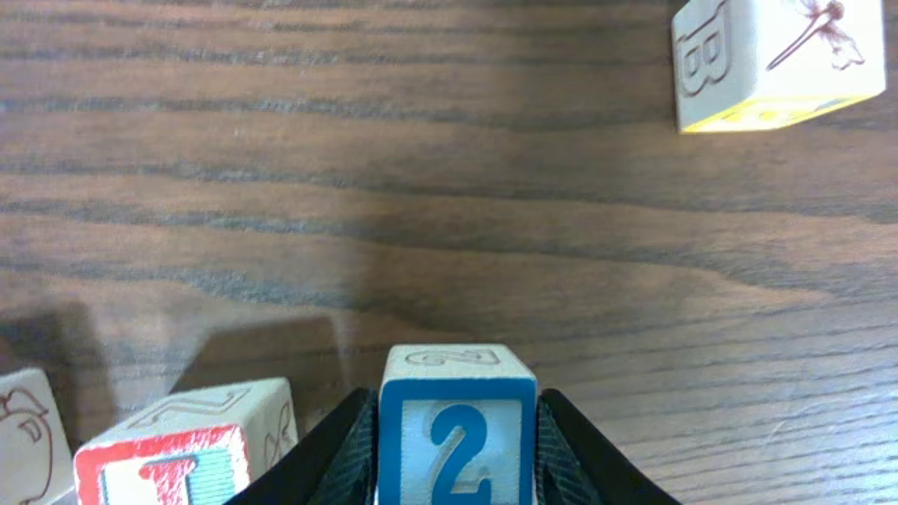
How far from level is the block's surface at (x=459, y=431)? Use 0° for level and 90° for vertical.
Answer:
0°
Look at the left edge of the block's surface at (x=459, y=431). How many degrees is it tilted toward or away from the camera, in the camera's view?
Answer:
6° toward the camera
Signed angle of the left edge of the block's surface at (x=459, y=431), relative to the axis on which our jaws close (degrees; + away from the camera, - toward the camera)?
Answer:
-5
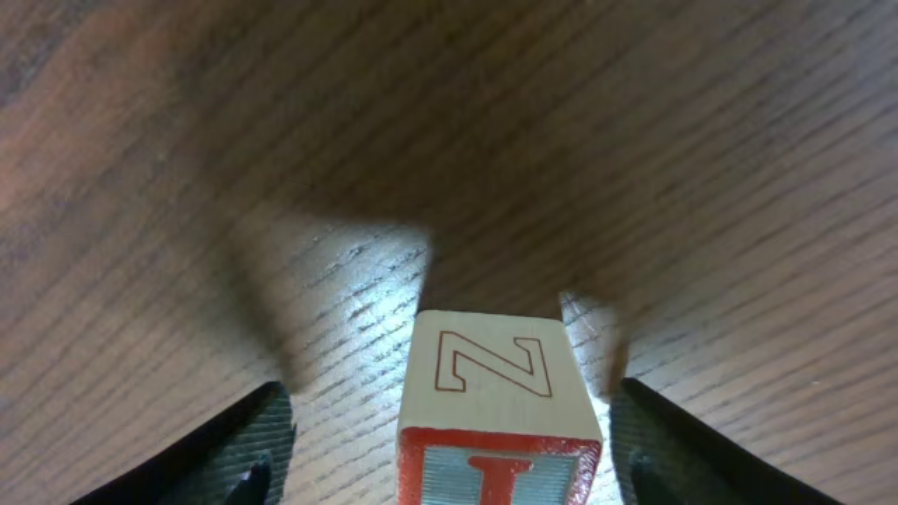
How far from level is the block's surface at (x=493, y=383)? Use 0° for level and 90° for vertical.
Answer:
86°
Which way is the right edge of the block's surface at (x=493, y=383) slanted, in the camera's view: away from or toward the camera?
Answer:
away from the camera
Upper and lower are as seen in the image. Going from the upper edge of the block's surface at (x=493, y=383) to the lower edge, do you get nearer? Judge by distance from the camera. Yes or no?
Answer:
yes
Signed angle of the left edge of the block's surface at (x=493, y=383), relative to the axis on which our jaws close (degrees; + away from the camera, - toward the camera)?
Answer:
-5
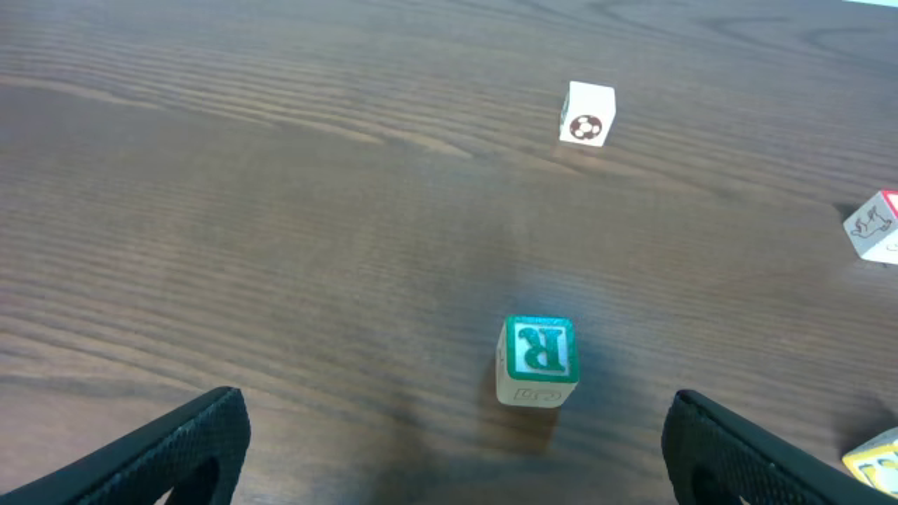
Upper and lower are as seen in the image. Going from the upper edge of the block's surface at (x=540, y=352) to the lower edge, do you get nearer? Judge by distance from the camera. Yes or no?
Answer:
yes
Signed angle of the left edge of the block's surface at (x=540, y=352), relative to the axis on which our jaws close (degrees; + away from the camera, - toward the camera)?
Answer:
0
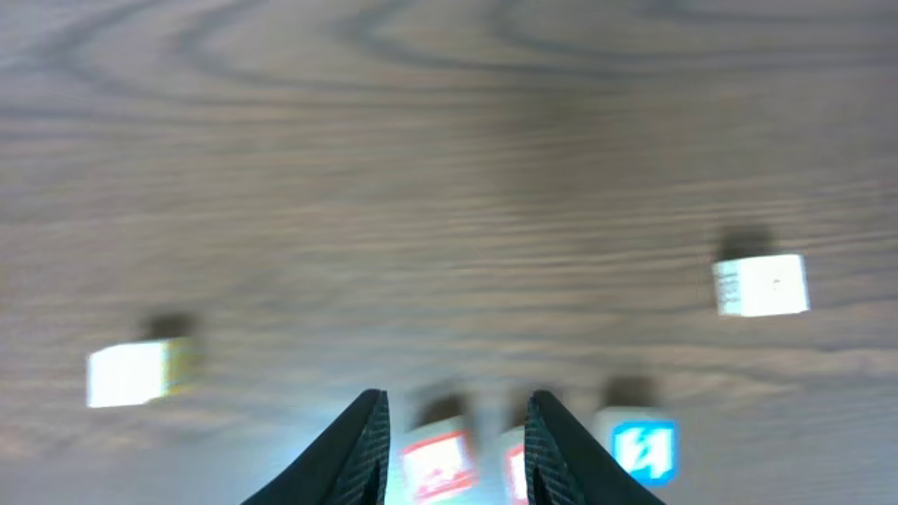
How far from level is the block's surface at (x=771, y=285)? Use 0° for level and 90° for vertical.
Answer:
2°
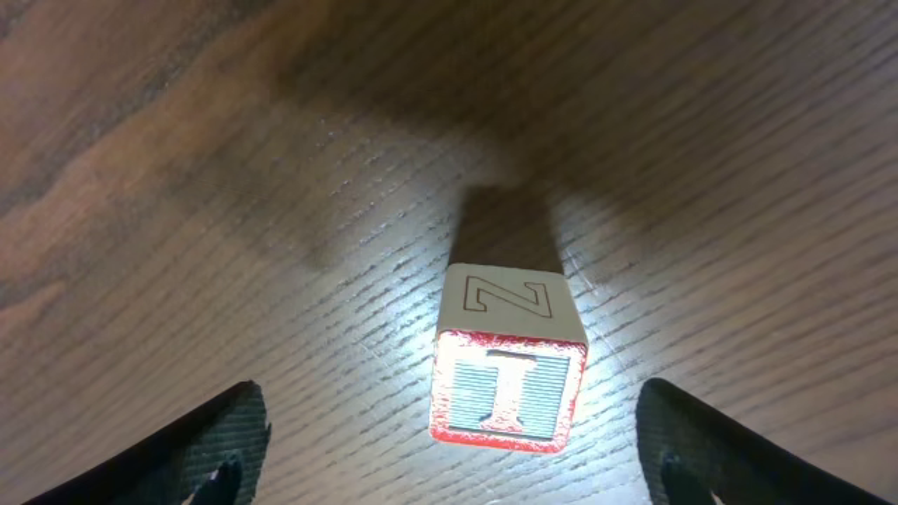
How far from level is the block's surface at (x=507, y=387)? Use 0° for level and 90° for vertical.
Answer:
1°
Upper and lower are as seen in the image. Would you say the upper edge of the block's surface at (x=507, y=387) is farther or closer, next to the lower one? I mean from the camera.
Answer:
closer
